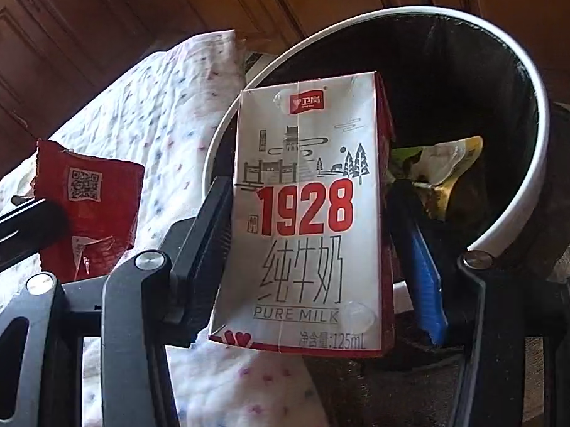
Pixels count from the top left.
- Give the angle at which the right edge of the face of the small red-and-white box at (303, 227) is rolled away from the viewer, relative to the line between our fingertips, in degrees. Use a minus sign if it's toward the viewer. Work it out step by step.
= Normal (right, down, forward): x=-0.33, y=-0.25, z=-0.91
Line between the fingertips: x=1.00, y=0.01, z=-0.06
Result: -16
